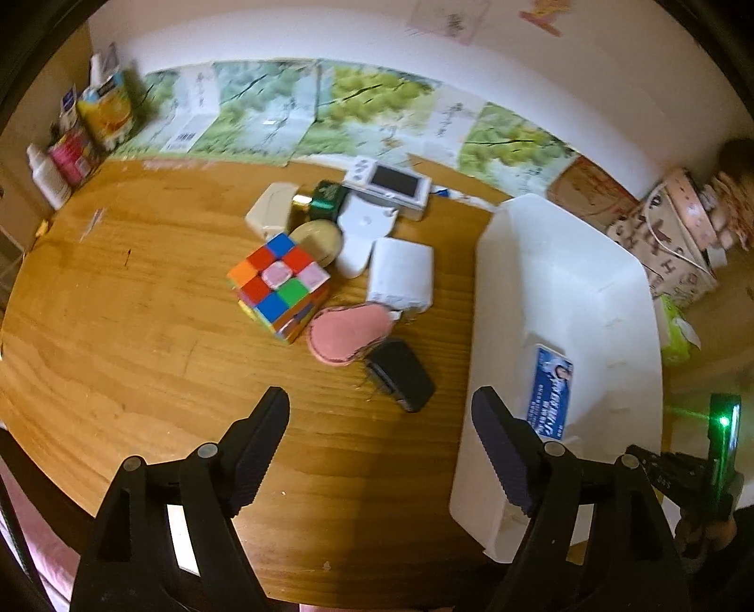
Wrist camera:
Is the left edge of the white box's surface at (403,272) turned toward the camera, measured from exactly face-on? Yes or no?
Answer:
Yes
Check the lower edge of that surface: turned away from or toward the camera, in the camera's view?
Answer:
Toward
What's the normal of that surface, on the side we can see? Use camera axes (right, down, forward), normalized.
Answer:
[0.16, -0.32, -0.93]
